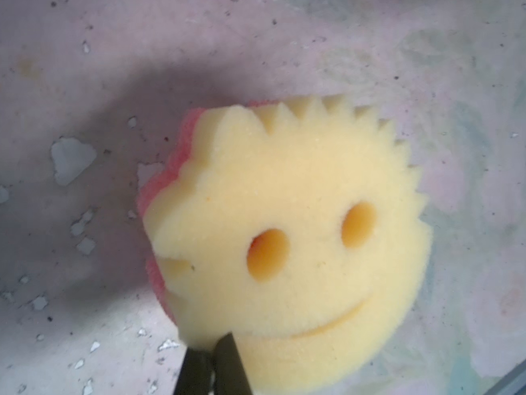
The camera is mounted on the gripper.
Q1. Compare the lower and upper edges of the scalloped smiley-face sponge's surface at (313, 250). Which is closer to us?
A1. The upper edge.

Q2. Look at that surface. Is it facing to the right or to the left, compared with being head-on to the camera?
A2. To the right.

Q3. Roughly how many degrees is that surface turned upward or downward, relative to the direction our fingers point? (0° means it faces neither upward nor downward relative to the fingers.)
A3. Upward by 20 degrees.

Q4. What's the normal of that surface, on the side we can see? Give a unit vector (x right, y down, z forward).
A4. [0.49, 0.17, -0.86]

